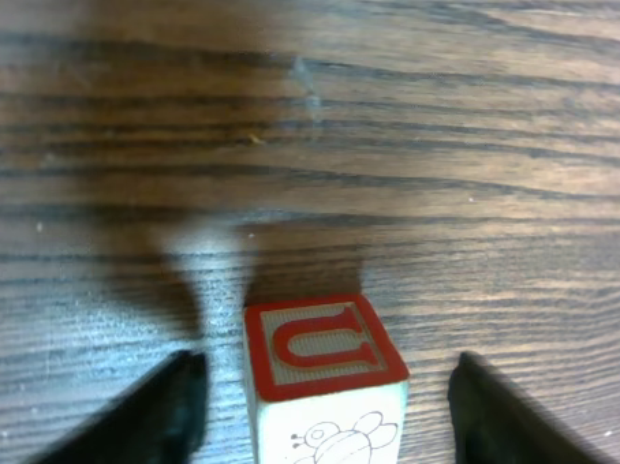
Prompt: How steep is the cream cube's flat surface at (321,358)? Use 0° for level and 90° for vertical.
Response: 88°

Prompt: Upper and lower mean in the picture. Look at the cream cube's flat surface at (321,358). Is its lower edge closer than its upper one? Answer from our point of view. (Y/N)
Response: Y

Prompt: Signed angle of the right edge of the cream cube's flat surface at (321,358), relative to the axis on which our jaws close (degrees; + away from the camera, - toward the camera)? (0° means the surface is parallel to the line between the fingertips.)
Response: 1

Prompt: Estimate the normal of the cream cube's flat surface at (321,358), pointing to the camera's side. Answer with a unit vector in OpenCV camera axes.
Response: x=0.03, y=-0.88, z=-0.48

